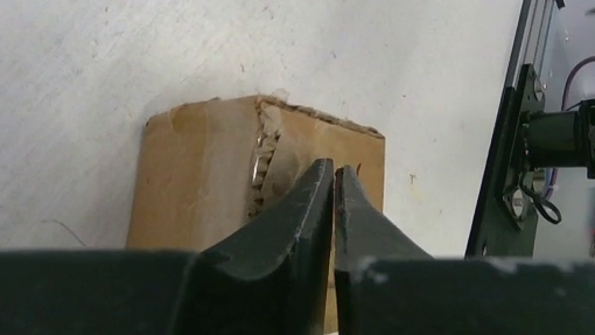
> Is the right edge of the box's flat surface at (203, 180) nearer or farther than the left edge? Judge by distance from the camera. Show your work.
Normal (right, down, forward): [-0.67, -0.16, -0.73]
Result: nearer
